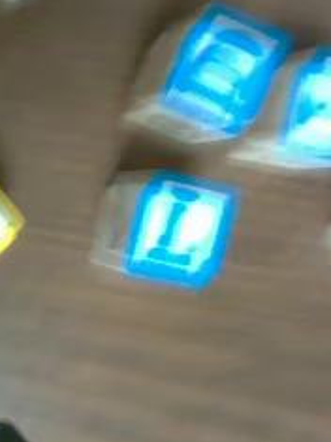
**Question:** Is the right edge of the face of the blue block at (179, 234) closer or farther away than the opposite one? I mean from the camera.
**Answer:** farther away

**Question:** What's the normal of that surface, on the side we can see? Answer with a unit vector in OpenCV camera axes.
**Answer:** [0.45, 0.04, -0.89]

